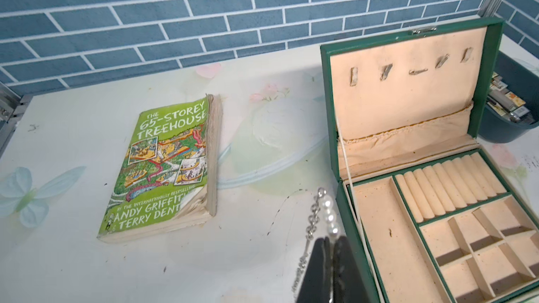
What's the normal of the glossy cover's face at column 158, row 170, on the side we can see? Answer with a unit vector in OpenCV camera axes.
[-0.22, -0.53, -0.82]
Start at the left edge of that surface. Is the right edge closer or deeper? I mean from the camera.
closer
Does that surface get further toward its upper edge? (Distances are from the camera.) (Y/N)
Y
